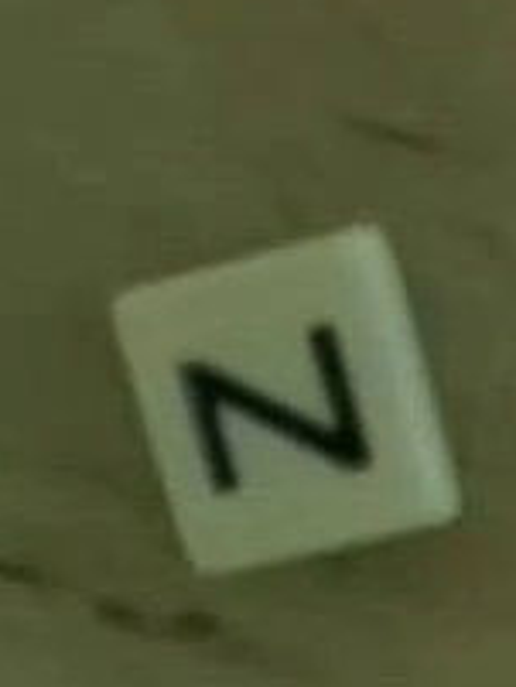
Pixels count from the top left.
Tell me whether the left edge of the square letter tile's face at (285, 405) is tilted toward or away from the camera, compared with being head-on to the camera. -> away from the camera
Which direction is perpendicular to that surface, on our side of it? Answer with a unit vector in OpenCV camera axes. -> (-0.40, 0.10, -0.91)
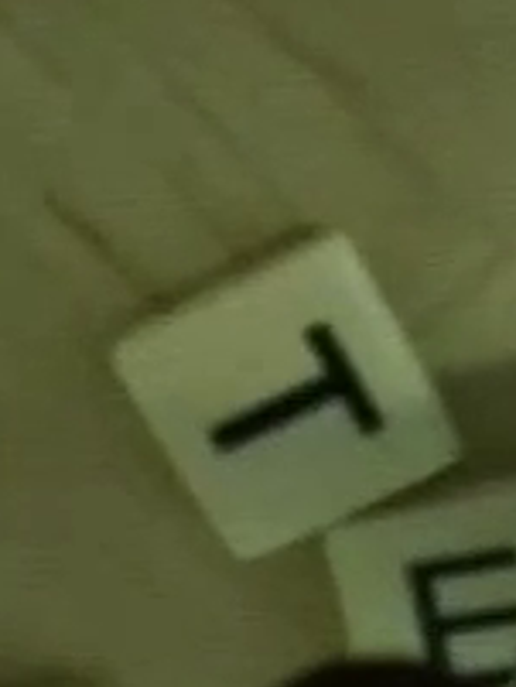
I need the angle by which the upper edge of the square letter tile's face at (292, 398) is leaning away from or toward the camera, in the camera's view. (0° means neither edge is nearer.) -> 24 degrees toward the camera
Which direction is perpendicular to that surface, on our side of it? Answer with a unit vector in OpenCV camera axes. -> (-0.04, 0.39, -0.92)
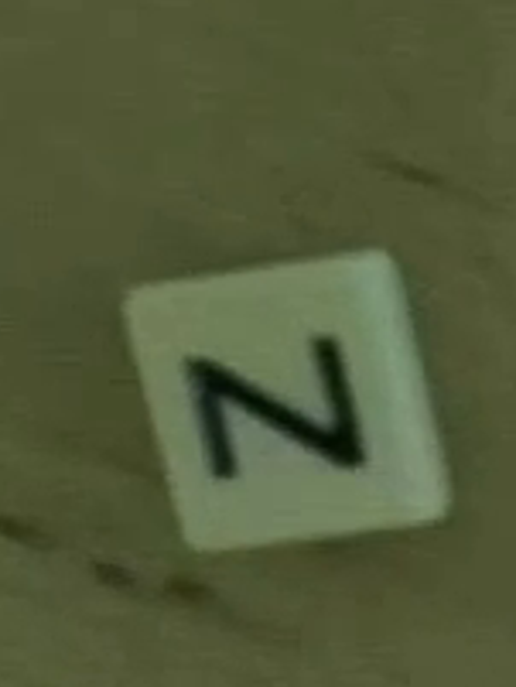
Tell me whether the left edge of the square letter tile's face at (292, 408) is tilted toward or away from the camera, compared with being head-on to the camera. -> away from the camera
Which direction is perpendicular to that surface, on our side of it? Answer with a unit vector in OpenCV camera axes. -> (-0.44, 0.14, -0.89)
